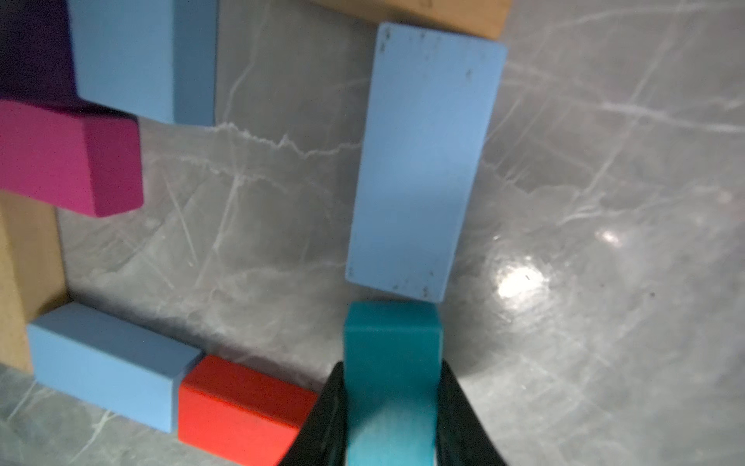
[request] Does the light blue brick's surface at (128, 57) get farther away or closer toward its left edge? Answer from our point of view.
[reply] farther away
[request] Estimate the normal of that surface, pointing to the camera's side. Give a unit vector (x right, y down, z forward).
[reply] [-0.13, 0.31, -0.94]
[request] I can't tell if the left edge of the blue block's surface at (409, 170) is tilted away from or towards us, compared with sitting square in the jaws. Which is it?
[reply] away from us
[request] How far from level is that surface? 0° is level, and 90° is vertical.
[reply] 2 degrees
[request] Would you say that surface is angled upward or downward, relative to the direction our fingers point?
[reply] upward
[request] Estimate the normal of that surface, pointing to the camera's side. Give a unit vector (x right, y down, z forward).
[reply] [-0.17, 0.28, -0.94]
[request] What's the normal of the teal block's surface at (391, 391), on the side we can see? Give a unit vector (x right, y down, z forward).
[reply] [-0.03, 0.17, -0.99]
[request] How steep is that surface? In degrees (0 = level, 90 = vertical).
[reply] 11 degrees
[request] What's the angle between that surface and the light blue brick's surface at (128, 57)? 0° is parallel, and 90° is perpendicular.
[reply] 10 degrees
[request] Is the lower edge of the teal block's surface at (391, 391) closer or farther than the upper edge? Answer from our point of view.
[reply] farther
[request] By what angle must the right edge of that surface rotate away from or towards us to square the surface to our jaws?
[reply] 0 degrees
